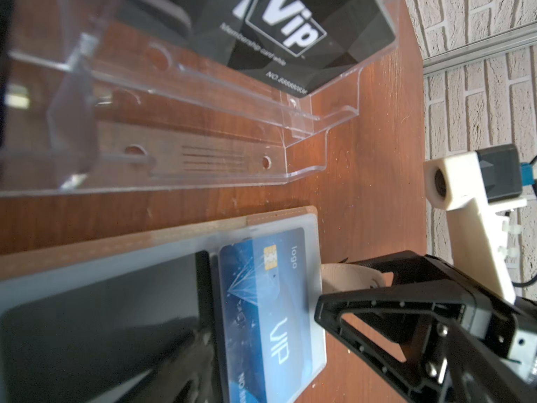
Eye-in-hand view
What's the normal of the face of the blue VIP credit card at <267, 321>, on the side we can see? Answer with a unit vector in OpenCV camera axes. (0.69, -0.05, -0.72)
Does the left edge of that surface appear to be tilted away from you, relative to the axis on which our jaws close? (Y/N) N
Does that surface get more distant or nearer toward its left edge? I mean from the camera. Nearer.
